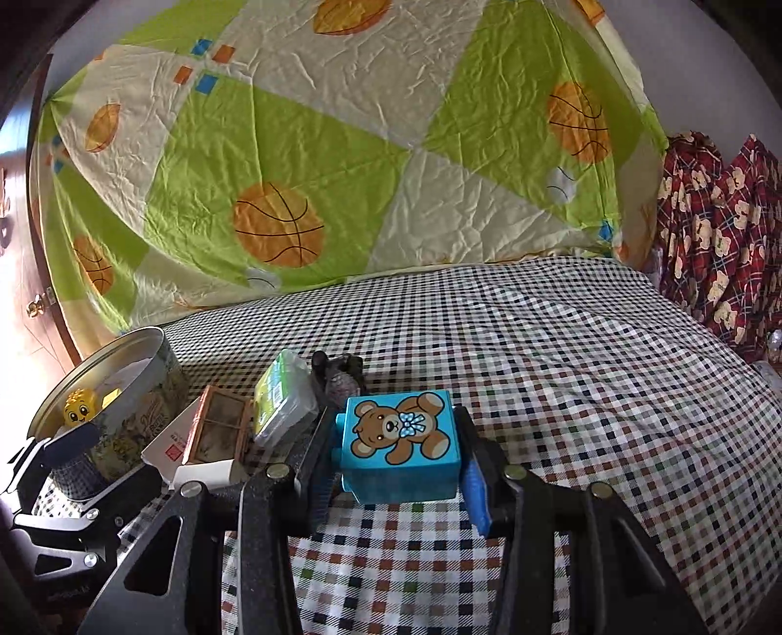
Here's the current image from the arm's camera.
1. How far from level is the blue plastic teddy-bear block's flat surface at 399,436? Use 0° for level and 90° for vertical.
8 degrees
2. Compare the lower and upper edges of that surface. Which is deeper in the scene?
Upper
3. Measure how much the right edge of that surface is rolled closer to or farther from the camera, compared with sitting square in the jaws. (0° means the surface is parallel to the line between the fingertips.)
6 degrees closer
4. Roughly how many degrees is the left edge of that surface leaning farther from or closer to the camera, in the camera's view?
6 degrees farther
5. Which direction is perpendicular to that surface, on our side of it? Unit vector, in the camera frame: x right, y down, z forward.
(-0.11, -0.84, -0.54)
